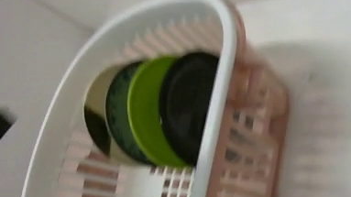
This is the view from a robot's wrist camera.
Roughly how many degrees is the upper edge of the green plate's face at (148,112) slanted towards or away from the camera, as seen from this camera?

away from the camera by 7 degrees

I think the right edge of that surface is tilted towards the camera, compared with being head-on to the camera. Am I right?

no

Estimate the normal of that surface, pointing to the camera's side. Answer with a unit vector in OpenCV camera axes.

(0.46, -0.14, -0.88)

